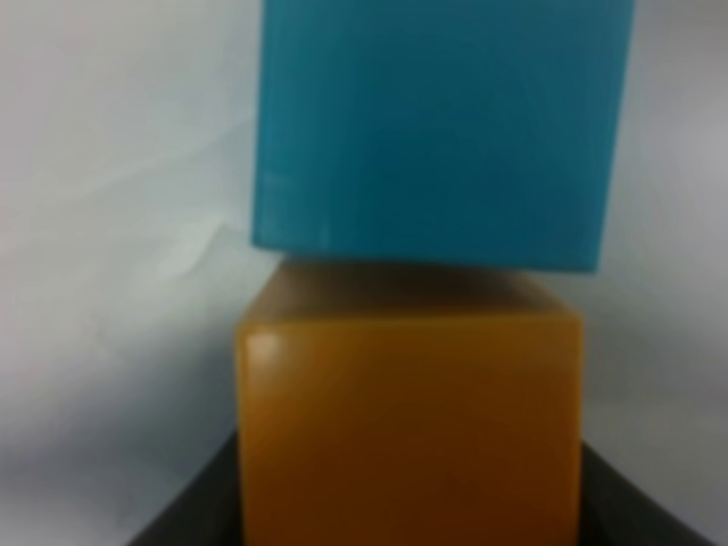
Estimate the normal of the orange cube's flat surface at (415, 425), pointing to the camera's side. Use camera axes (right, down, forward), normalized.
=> x=0.04, y=0.19, z=-0.98
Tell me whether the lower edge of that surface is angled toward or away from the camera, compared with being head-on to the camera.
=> away
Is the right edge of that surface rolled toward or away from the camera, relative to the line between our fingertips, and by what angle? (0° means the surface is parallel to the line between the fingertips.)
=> 2° away
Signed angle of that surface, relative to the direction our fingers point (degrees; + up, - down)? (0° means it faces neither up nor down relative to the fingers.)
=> 11
